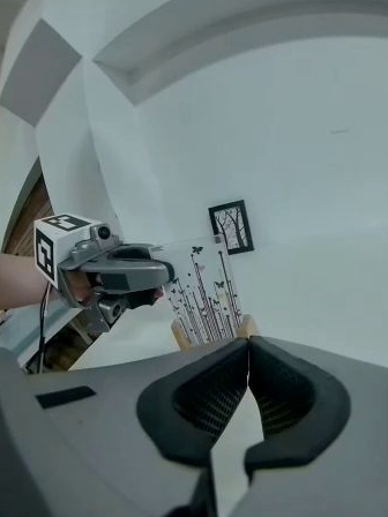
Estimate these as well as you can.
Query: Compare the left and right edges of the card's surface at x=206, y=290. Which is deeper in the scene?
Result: left
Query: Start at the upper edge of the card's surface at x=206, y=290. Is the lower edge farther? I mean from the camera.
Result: yes
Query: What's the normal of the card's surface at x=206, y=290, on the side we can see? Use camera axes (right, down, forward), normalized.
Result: [-0.47, 0.35, -0.81]
